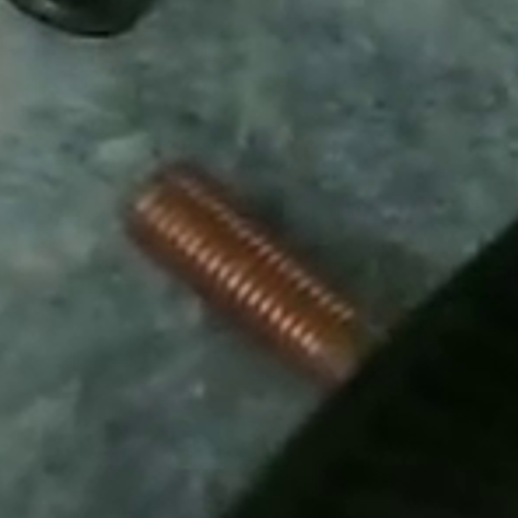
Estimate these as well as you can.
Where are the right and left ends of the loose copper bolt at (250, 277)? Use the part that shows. (357, 366) and (141, 187)
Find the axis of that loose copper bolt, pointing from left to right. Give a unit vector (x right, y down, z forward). (0.73, 0.65, -0.22)
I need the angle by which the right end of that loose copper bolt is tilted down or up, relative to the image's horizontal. Down by 40 degrees
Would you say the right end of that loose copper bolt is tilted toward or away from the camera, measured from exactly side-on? Toward
